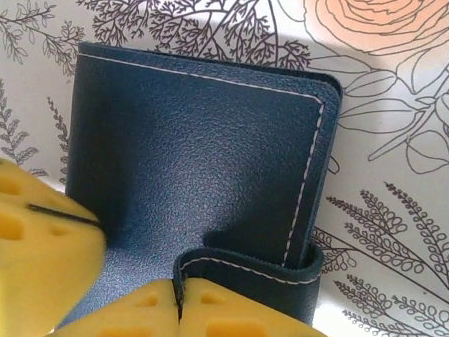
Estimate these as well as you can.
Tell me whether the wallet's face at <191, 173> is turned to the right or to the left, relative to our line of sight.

Left.

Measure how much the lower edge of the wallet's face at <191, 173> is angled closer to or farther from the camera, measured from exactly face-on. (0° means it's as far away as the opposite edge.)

Farther by 12°.

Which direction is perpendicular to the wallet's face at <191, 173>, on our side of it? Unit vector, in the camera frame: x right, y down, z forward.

x=-0.39, y=0.18, z=-0.90

